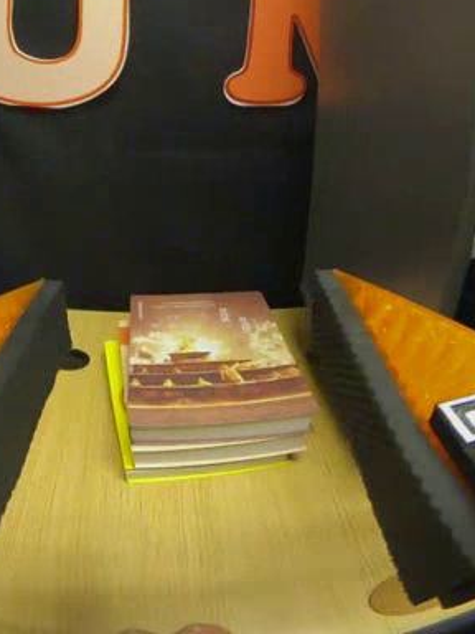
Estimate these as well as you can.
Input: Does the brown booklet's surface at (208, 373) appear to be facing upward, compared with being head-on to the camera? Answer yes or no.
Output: yes
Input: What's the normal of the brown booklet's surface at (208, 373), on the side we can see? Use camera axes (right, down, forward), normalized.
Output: (0.05, -0.81, -0.58)
